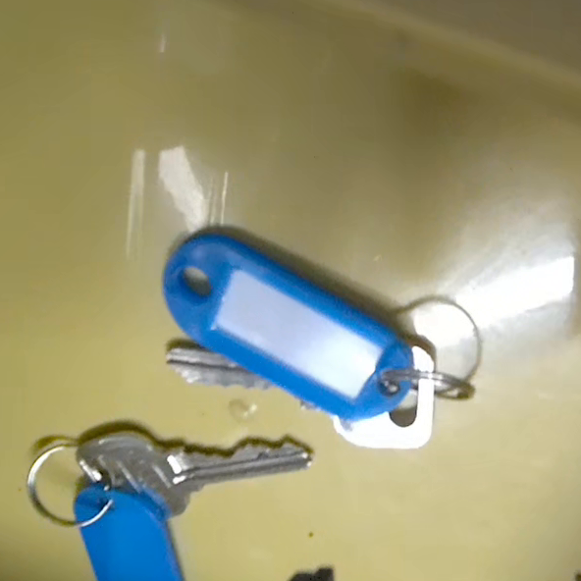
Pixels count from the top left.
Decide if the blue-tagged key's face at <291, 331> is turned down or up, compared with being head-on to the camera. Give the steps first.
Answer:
Normal (right, down, forward): [-0.34, 0.50, -0.80]
Result: down
